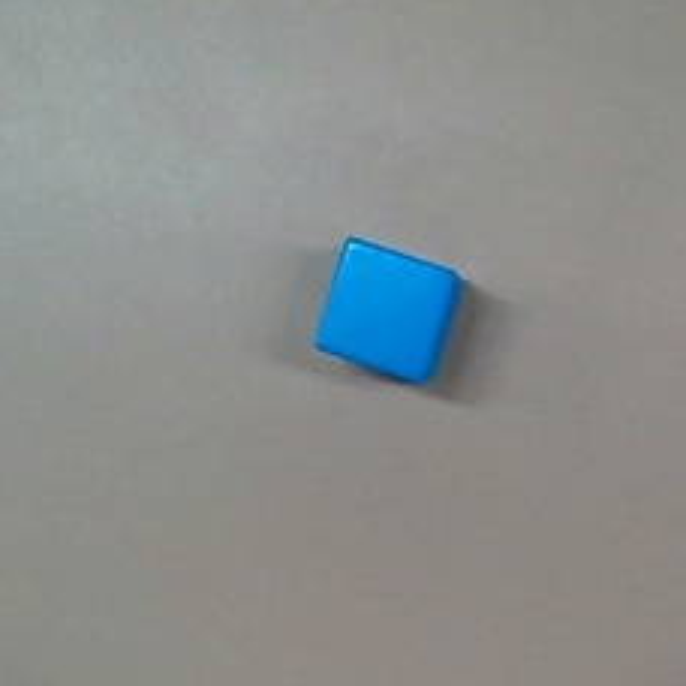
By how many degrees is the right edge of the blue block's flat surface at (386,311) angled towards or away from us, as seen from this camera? Towards us by 4 degrees.
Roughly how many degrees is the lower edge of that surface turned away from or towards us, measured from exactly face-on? Away from us by 1 degree.
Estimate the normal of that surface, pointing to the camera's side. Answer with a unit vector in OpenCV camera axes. [-0.11, 0.04, -0.99]
